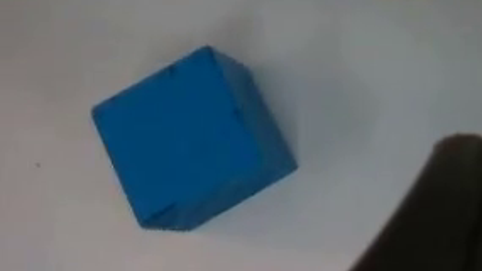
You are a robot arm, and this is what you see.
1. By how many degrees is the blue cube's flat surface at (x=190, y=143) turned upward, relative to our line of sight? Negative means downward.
9
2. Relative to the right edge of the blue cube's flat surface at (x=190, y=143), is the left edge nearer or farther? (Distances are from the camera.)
Farther
